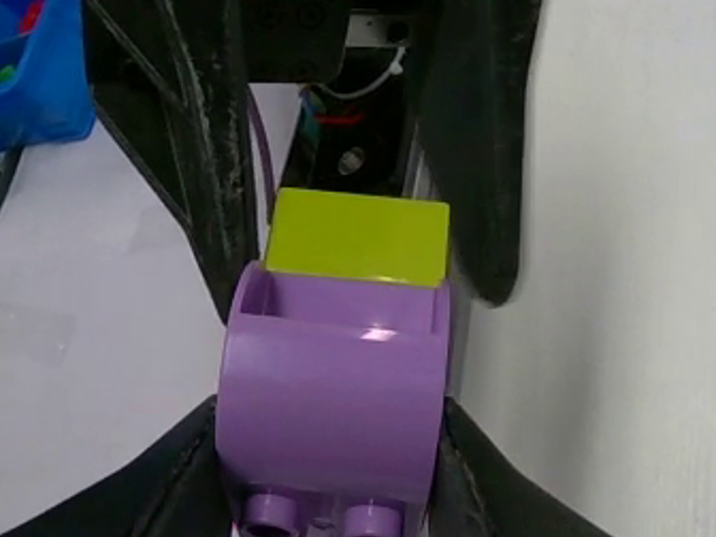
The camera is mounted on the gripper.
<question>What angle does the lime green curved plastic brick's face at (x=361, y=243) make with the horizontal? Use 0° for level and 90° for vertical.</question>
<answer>35 deg</answer>
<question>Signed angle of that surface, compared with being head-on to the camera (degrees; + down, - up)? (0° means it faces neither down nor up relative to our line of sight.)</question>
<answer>-39</answer>
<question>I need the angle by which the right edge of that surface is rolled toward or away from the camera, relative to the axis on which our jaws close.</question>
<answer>3 deg away</answer>
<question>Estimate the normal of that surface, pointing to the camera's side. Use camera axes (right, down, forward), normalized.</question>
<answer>[0.05, -0.60, -0.80]</answer>
